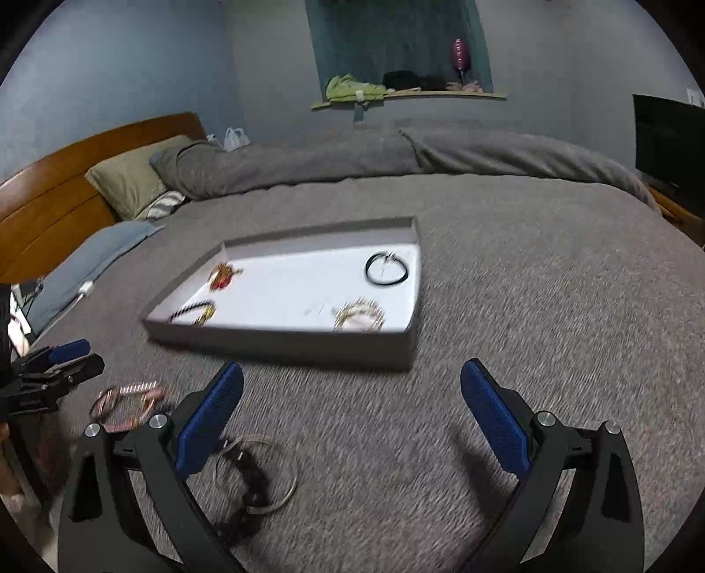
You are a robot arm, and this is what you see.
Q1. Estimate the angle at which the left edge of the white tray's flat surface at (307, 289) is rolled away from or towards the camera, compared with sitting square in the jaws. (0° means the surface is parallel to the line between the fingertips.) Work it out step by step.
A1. Normal (right, down, forward): x=-0.19, y=-0.82, z=-0.54
Line between the fingertips: x=1.00, y=0.00, z=0.01
Result: away from the camera by 11°

